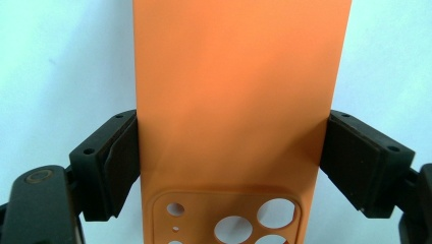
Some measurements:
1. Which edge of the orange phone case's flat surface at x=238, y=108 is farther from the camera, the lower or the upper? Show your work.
Normal (right, down, forward): x=0.03, y=0.26, z=-0.97
Result: lower
